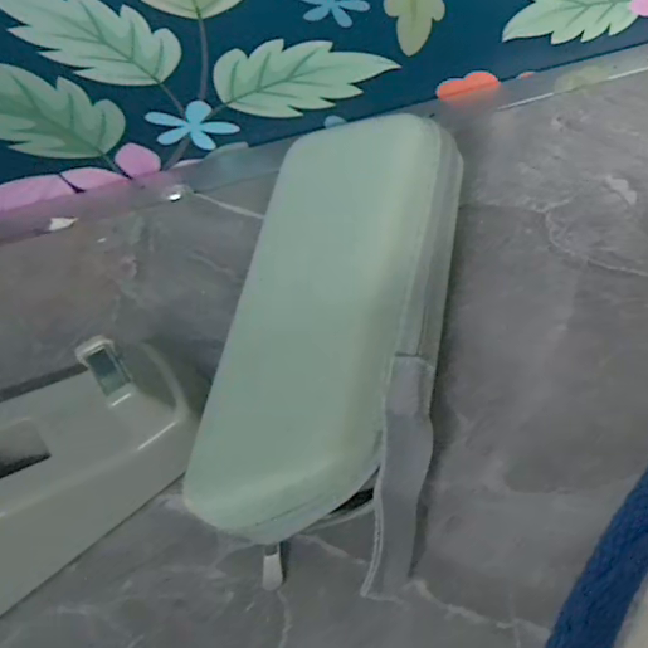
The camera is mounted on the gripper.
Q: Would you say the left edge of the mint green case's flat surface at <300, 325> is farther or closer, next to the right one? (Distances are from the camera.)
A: farther
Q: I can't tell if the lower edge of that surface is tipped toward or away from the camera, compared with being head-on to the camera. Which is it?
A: toward the camera
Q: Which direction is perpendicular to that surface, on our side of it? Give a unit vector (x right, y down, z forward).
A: (-0.59, -0.39, -0.70)
